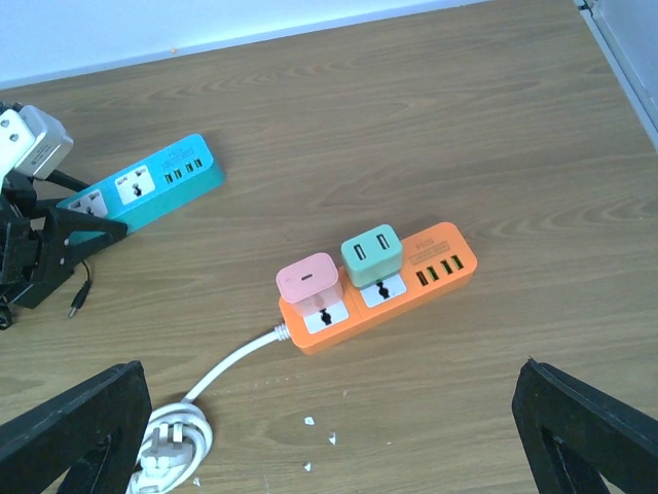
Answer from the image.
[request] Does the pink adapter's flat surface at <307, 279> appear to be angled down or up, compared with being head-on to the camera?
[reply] Up
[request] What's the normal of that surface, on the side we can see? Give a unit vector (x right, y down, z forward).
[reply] x=-0.14, y=-0.36, z=-0.92
